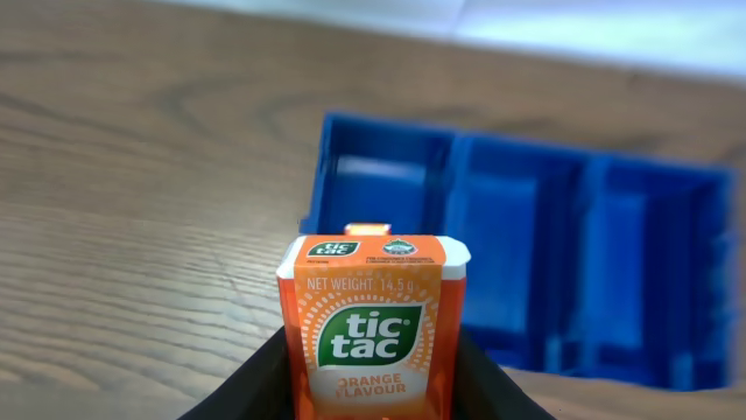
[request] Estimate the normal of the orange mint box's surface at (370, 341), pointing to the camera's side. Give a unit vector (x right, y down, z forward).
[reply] x=0.00, y=0.27, z=-0.96
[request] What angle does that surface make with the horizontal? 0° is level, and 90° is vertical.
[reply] 25 degrees
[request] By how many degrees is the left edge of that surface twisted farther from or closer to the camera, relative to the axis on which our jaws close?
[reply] closer by 3 degrees
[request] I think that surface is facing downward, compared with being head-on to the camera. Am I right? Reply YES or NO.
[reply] YES
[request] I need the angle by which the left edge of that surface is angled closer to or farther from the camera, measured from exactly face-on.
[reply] farther by 1 degree
